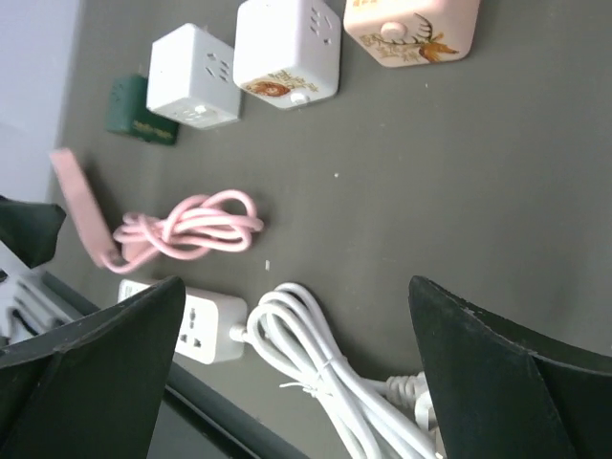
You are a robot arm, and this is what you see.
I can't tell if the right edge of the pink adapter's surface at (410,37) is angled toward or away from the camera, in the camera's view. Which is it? Toward.
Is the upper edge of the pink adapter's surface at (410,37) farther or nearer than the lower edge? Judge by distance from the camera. Nearer.
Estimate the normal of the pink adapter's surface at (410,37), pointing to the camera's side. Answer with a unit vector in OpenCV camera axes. [-0.18, 0.98, -0.02]
